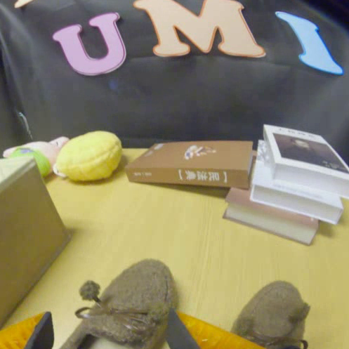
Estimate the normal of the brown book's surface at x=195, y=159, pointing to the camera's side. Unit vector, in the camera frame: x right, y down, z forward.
x=-0.19, y=-0.88, z=-0.43
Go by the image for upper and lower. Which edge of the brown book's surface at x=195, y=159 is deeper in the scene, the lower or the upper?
the upper edge
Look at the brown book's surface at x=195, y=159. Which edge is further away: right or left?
the left edge
